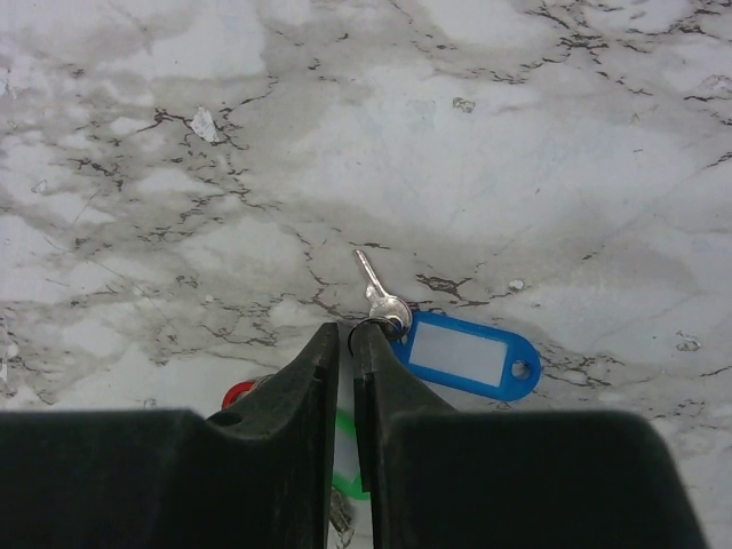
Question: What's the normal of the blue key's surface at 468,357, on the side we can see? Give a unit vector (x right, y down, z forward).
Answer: (-0.11, -0.01, -0.99)

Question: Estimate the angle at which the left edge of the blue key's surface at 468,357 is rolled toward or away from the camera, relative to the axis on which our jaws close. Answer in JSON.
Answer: {"direction": "away", "degrees": 7}

